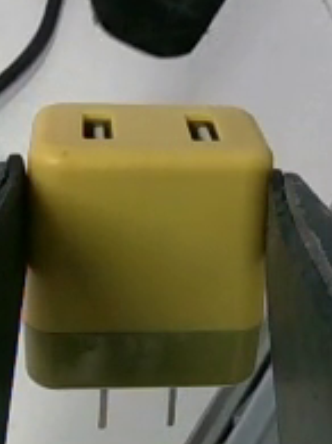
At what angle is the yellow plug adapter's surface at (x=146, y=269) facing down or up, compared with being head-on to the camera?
Down by 32°
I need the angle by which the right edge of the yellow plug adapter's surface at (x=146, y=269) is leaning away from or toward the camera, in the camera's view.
Away by 3°
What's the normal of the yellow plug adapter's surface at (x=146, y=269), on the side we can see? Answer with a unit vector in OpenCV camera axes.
[0.06, 0.48, -0.87]
